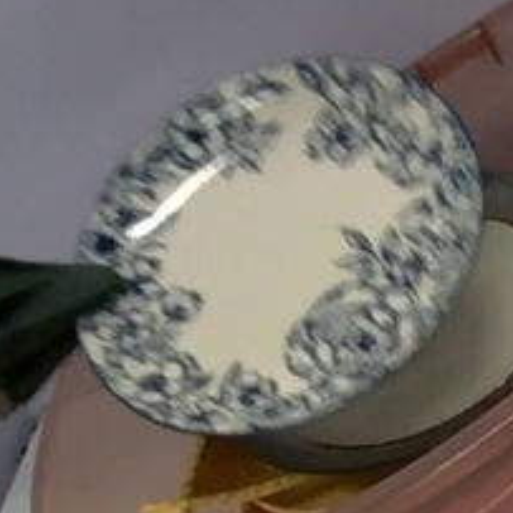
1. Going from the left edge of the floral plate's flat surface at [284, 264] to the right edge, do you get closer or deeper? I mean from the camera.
Closer.
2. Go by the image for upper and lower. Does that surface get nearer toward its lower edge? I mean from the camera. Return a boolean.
True
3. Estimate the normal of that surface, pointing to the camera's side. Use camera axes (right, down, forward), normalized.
x=-0.46, y=-0.54, z=-0.70
